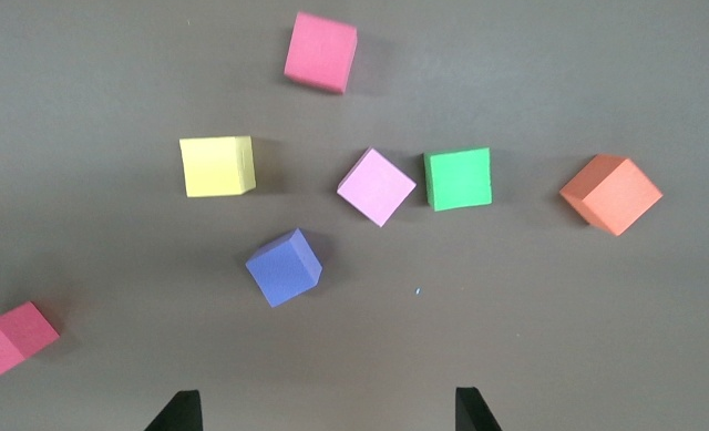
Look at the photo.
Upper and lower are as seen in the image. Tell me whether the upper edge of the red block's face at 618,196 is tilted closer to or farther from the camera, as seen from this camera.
Closer to the camera
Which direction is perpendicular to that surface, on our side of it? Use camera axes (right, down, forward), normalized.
(-0.07, 0.20, -0.98)
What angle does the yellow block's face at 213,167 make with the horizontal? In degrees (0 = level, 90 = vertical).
4°
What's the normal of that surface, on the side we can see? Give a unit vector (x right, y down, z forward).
(0.04, 0.20, -0.98)
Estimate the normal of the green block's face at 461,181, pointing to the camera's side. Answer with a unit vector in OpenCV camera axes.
(-0.07, 0.18, -0.98)
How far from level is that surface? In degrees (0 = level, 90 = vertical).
2°
